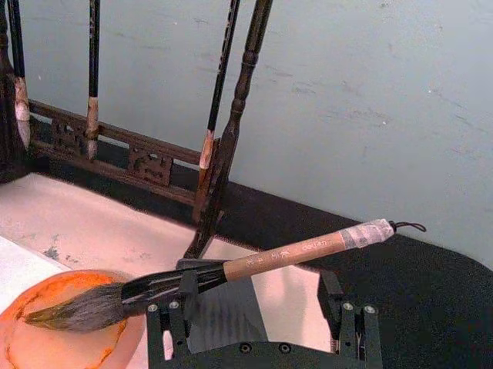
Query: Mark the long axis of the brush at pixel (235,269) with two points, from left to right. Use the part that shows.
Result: (25,326) and (421,217)
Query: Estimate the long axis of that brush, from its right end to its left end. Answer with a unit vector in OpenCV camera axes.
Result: x=-0.96, y=0.27, z=0.01
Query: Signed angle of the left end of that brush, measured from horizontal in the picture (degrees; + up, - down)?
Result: -15
